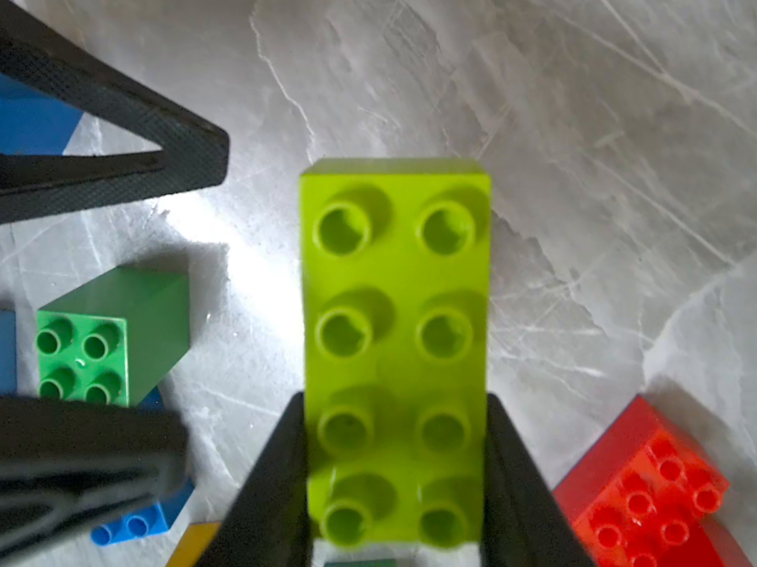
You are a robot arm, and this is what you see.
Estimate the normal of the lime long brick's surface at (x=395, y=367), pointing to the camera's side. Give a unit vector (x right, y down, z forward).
x=-0.07, y=0.33, z=-0.94
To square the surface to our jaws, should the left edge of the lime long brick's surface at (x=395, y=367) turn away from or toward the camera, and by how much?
turn it 2 degrees toward the camera
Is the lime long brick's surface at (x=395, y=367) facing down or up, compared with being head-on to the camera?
down
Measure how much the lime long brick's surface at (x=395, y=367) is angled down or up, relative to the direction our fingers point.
21 degrees up
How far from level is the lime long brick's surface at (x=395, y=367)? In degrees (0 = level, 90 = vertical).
3 degrees
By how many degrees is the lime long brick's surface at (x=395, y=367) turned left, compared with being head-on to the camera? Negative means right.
2
